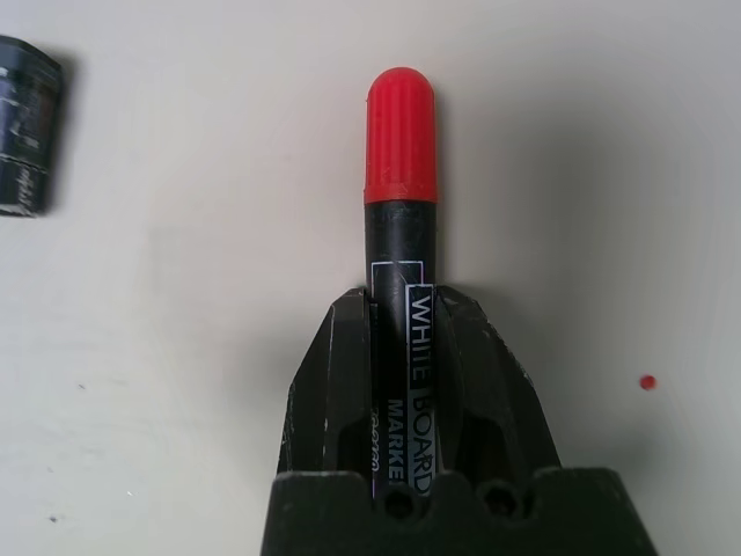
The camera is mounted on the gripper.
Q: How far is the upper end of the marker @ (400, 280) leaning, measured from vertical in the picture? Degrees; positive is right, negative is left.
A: 0
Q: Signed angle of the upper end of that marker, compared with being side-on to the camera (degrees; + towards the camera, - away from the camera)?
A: 0
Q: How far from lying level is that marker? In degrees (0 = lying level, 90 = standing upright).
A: 1°
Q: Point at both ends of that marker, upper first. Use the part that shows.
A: (398, 67) and (402, 494)
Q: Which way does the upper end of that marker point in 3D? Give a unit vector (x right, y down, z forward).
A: [-0.01, -1.00, 0.01]
